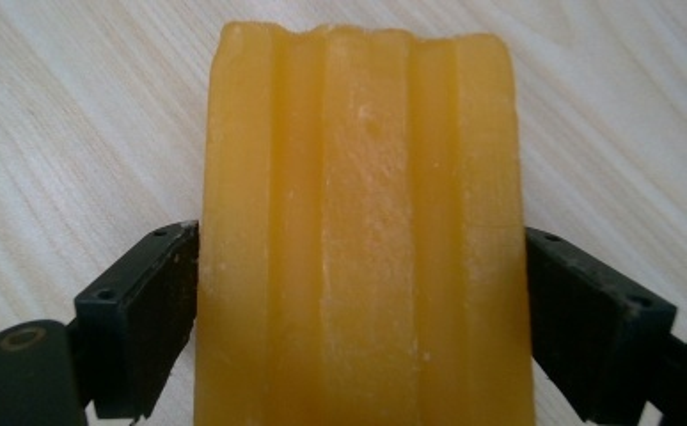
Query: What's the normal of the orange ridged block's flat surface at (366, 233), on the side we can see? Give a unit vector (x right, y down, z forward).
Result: (0.09, -0.14, -0.99)
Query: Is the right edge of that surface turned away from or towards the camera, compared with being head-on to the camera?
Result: away
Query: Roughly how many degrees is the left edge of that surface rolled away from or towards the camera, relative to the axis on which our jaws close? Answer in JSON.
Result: {"direction": "none", "degrees": 0}
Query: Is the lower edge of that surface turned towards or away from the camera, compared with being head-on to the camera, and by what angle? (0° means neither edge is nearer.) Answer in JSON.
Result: {"direction": "towards", "degrees": 5}
